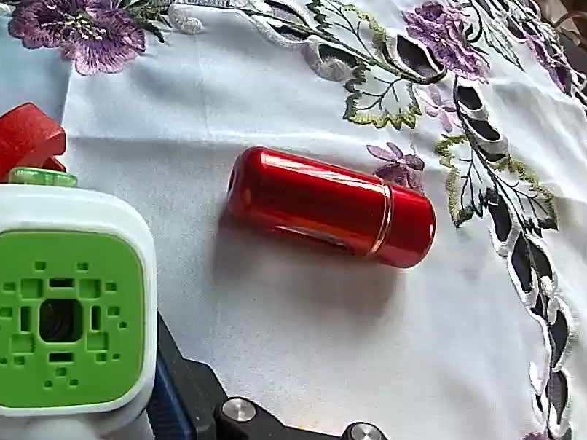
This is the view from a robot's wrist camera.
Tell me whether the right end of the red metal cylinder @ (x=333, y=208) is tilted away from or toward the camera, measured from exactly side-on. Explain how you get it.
Ends: right (x=432, y=239); left (x=230, y=179)
Axis, left to right (right, down, forward): [0.94, 0.25, 0.23]
Result: Away
